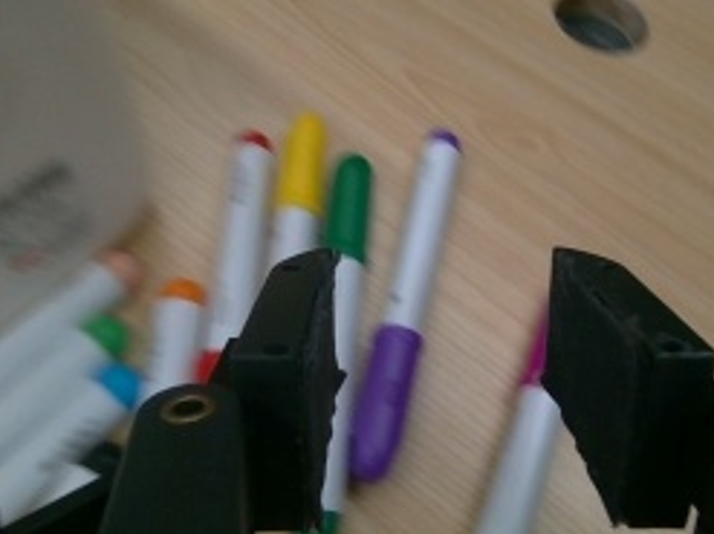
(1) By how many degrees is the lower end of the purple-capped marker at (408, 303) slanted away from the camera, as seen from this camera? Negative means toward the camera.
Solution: -30
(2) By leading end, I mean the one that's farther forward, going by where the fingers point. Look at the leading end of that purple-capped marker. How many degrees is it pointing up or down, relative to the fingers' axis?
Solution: 40° up
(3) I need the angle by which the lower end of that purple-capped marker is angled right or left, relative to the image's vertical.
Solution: 14° left
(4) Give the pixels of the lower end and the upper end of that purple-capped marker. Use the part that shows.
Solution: (364, 481) and (449, 132)
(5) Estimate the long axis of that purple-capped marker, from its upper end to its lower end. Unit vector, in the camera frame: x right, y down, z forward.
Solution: [-0.25, 0.83, -0.50]
